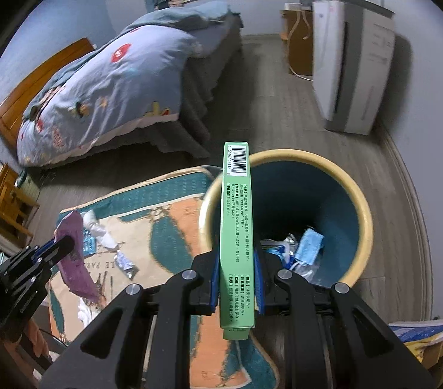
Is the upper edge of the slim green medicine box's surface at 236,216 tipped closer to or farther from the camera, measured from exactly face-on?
farther from the camera
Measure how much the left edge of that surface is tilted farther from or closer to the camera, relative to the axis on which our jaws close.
3 deg closer to the camera
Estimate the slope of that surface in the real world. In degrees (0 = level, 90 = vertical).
12 deg
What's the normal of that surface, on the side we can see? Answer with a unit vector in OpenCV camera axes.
(-0.01, -0.51, -0.86)
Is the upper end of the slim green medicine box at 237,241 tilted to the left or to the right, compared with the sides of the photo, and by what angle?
1 deg to the left
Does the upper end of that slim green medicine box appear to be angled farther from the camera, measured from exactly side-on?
yes
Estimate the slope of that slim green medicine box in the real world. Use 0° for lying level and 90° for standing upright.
2 deg
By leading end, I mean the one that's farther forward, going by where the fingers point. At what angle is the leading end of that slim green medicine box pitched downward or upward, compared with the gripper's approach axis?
45 deg upward
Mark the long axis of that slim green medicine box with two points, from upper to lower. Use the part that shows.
236,141 and 238,340
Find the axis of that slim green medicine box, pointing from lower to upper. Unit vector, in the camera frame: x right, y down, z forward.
(0.03, -0.86, 0.50)
